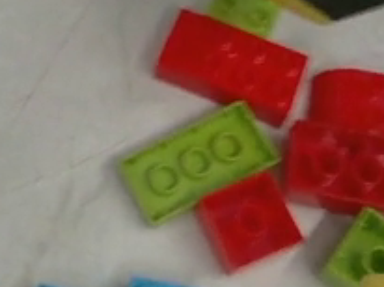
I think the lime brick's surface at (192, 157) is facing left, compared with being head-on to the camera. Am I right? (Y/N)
N
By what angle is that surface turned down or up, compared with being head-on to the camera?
up by 19°
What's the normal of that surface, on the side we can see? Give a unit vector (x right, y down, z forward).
[0.13, -0.35, -0.93]
